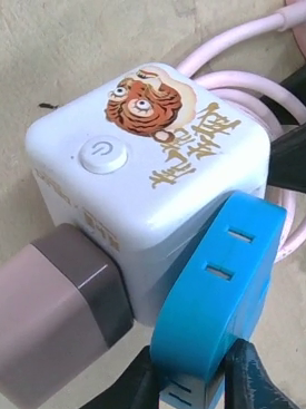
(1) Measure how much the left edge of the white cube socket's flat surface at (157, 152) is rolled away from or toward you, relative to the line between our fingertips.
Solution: 3 degrees toward me.
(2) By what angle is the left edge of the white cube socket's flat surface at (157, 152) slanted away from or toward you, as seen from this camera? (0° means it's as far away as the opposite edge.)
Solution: 3 degrees away from me.
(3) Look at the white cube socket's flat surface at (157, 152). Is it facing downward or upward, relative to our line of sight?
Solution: Upward.
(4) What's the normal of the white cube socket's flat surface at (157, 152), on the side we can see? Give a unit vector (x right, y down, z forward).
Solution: x=-0.05, y=-0.59, z=-0.81
